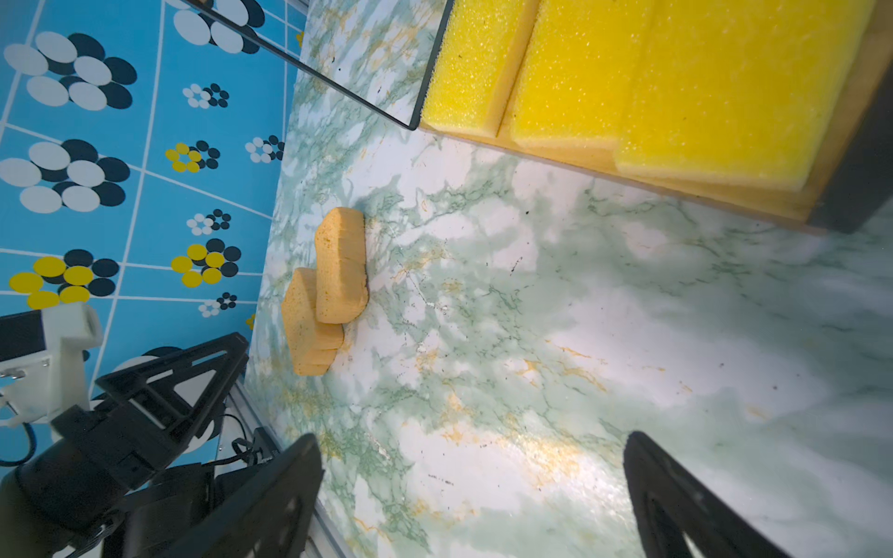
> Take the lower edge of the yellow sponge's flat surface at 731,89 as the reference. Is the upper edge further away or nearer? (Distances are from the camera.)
further away
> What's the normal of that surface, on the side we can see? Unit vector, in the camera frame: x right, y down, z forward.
[-0.69, -0.09, -0.72]
